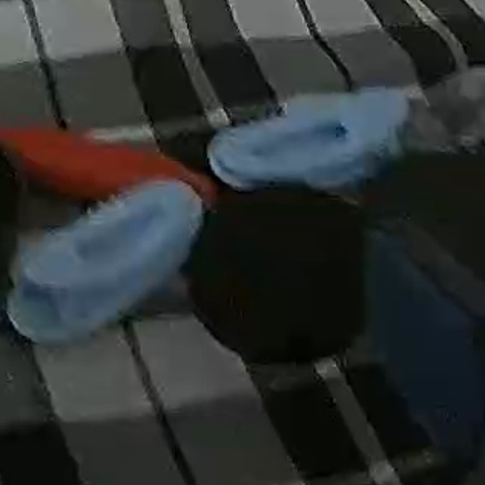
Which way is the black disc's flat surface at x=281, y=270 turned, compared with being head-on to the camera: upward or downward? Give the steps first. Normal (right, down, forward): [0.18, -0.58, -0.80]
Result: upward
